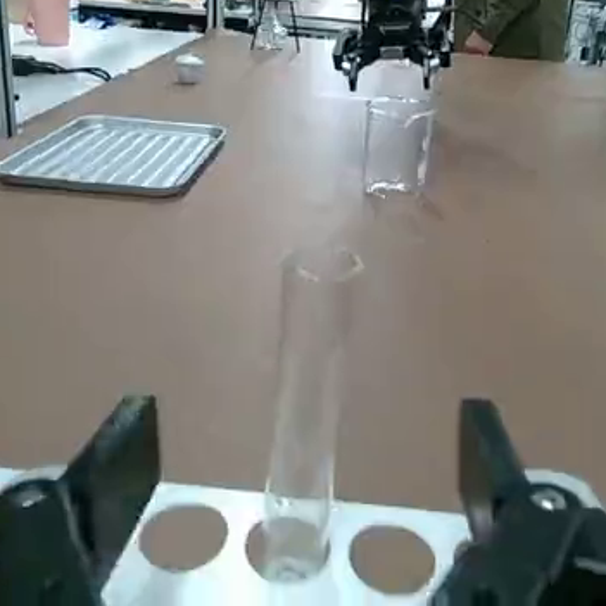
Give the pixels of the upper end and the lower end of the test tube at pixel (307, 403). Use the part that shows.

(324, 245) and (288, 582)

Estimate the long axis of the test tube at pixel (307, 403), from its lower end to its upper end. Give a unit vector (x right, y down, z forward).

[0.08, -0.87, -0.48]

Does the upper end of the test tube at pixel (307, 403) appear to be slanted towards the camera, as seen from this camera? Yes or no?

Yes

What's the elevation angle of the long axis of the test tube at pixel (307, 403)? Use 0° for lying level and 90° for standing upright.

88 degrees

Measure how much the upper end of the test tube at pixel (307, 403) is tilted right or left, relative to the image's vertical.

Right by 6 degrees

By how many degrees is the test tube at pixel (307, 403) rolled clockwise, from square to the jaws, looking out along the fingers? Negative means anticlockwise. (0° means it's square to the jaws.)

7

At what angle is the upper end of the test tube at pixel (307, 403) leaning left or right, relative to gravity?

Right by 2 degrees

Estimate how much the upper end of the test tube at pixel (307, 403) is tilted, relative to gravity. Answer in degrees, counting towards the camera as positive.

0

